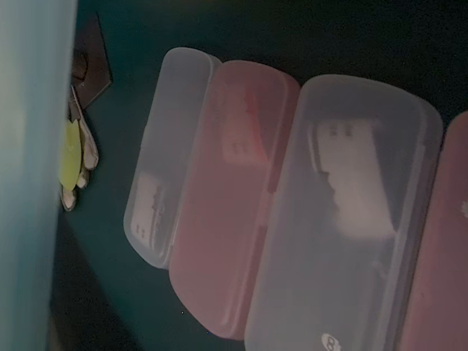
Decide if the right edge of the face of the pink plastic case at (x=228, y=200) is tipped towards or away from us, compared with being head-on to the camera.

Towards us

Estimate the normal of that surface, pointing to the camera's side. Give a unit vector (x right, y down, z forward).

[-0.62, -0.13, -0.77]

